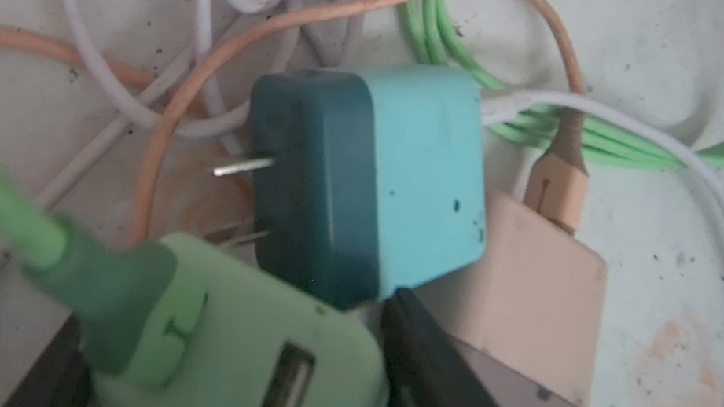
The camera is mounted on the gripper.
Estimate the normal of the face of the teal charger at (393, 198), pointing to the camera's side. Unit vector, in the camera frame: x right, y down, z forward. [0.63, 0.20, -0.75]
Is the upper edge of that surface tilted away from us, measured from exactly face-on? No.
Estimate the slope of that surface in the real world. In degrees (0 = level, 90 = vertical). 13 degrees.
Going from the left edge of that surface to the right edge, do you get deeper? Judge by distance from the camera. Yes.
